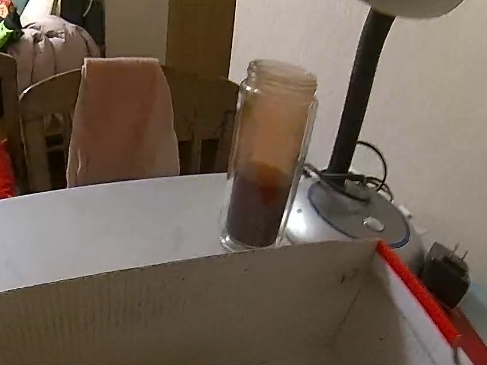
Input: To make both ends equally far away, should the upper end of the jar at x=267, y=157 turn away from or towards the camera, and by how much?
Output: Turn it away from the camera by 24 degrees
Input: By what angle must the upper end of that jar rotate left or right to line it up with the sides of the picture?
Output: Turn it left by 11 degrees
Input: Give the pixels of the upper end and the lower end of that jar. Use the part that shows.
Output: x=283, y=62 and x=245, y=253
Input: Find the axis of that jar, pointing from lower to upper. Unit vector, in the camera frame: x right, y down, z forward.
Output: x=0.18, y=-0.87, z=-0.45
